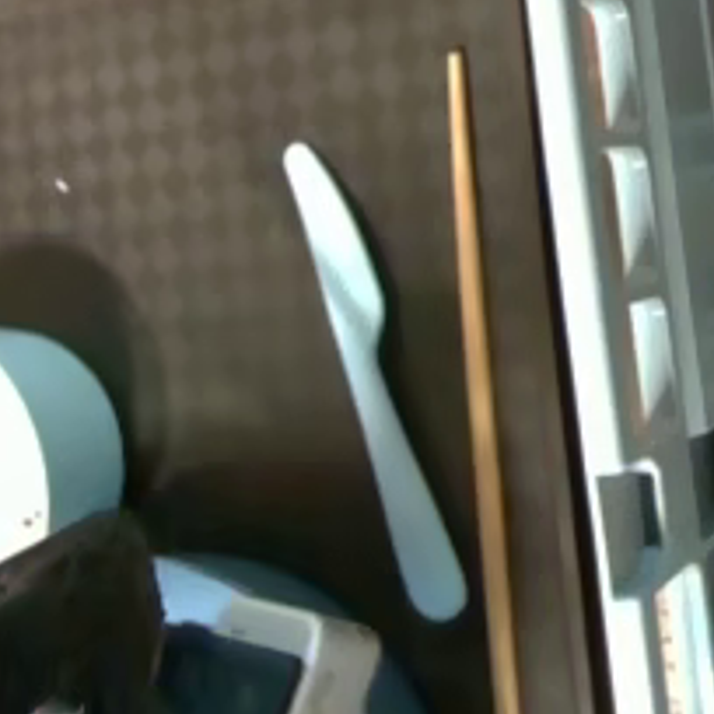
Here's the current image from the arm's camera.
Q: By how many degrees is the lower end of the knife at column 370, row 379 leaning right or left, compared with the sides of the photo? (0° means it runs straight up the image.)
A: right by 15 degrees
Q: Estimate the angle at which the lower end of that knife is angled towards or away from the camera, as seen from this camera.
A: 0 degrees
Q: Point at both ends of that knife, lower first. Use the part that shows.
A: column 438, row 622 and column 305, row 141
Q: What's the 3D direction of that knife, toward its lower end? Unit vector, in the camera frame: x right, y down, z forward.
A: [0.27, 0.96, -0.03]
